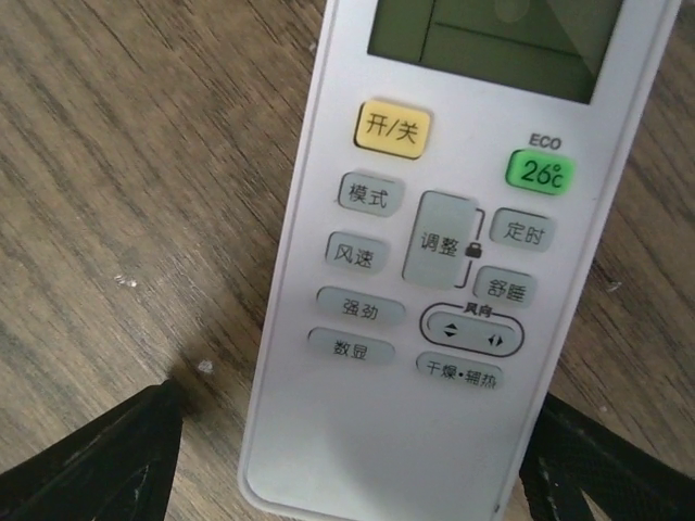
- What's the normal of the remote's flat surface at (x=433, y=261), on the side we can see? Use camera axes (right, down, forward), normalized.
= (-0.02, 0.19, -0.98)
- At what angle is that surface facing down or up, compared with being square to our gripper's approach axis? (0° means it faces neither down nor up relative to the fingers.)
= 14 deg up
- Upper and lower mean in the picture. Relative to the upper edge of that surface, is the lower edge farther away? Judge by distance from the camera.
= yes
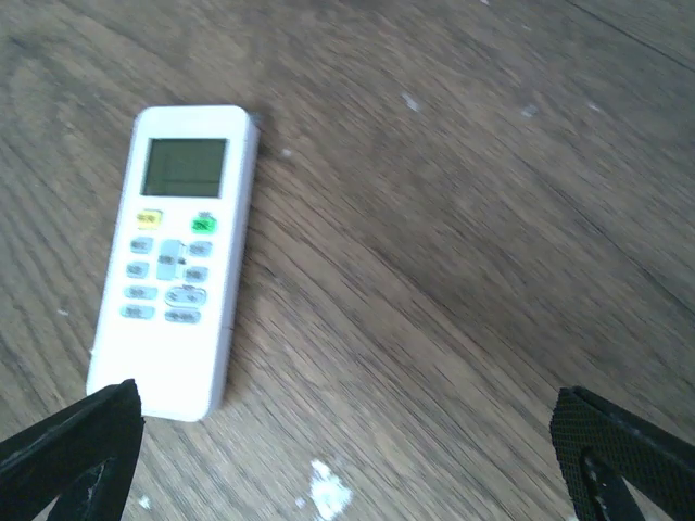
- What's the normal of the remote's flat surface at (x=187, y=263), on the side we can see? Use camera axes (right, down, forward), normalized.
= (-0.16, -0.19, -0.97)
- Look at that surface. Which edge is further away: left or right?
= the left edge
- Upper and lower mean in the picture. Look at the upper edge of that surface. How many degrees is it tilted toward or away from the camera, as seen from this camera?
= 12 deg away from the camera
